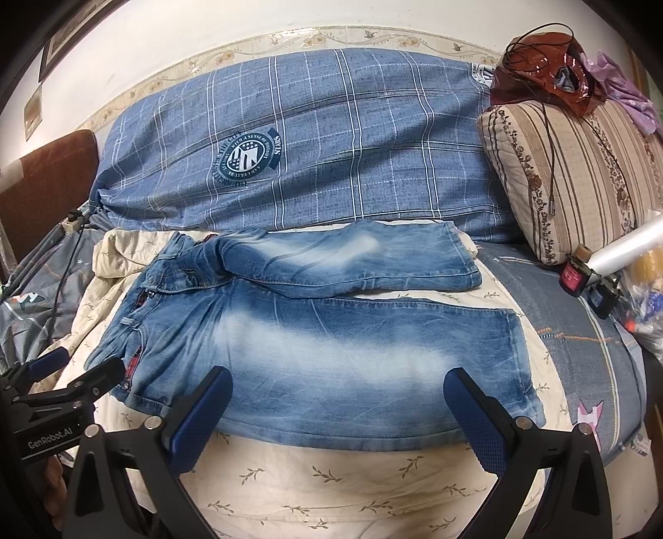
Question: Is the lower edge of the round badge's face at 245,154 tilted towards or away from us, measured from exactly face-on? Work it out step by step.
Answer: Normal (right, down, forward): x=-0.10, y=-0.21, z=-0.97
Result: Towards.

